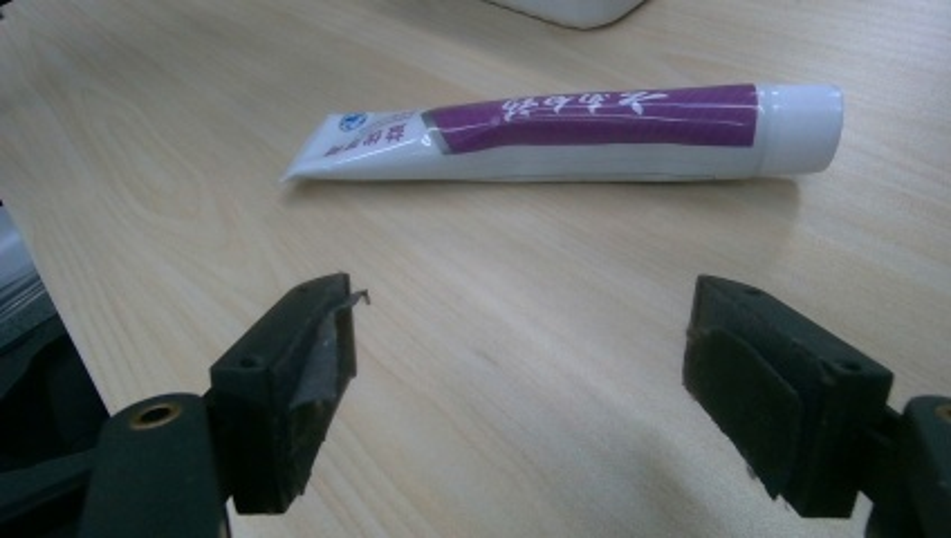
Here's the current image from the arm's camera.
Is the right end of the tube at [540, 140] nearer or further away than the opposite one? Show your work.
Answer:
Ends: right [840, 132]; left [279, 149]
Axis, left to right (right, down, forward): (0.95, 0.05, -0.31)
Result: nearer
